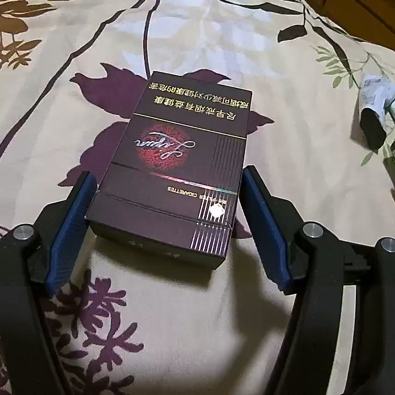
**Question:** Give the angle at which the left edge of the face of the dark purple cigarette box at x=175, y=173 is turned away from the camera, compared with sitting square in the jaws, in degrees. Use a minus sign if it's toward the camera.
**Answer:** 0

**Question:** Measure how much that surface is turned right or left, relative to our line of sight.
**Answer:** Right by 2 degrees

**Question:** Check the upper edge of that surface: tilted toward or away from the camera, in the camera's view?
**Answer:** Away

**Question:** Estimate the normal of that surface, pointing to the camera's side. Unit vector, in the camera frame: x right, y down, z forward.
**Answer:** x=0.10, y=-0.38, z=-0.92

